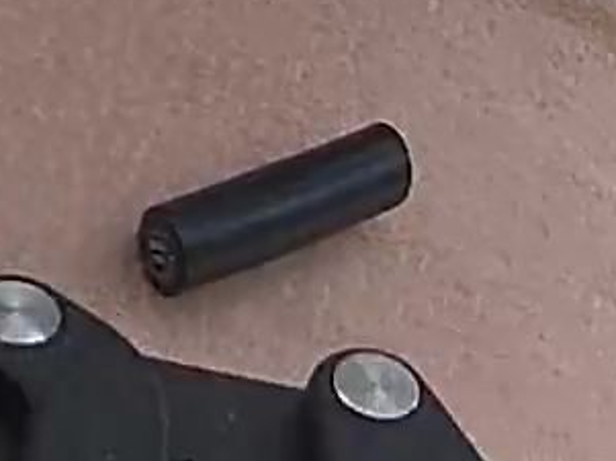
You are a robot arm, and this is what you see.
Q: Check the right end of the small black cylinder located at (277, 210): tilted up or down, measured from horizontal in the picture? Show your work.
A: Ends: right (411, 155); left (141, 259)
Result: up
